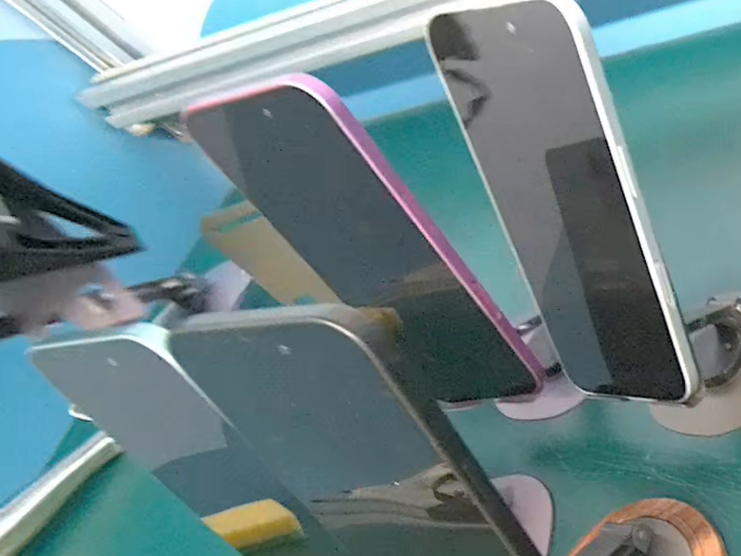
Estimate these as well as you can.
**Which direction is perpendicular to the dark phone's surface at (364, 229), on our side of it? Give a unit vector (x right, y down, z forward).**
x=-0.54, y=0.60, z=-0.59

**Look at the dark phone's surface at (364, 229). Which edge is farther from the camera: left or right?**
the left edge

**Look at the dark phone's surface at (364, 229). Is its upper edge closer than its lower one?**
yes

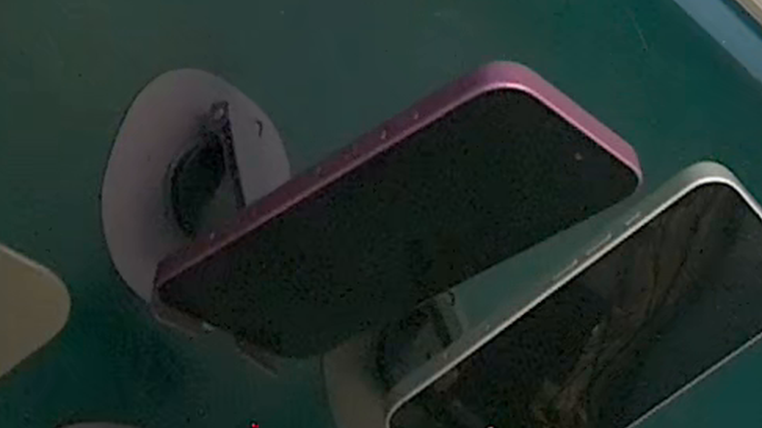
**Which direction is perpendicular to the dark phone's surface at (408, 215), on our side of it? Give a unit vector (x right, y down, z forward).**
x=0.00, y=0.84, z=-0.54

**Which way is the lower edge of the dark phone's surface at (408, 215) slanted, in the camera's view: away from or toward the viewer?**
away from the viewer

